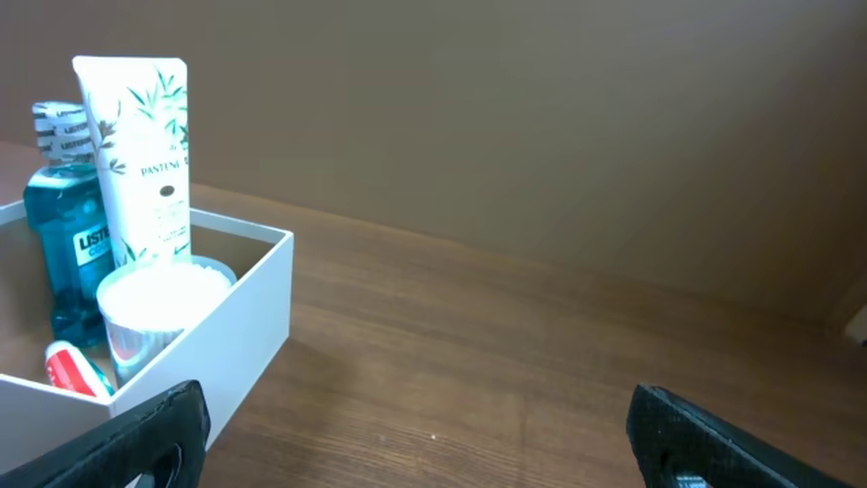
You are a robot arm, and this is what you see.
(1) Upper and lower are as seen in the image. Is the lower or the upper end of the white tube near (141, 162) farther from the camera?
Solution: the lower end
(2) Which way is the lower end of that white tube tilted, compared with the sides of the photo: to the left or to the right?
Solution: to the right
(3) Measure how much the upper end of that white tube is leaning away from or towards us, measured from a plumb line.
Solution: 6° away from us
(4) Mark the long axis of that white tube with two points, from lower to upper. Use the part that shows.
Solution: (155, 261) and (125, 53)
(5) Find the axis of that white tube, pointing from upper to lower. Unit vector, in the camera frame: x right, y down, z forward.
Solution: [-0.10, 0.92, 0.37]
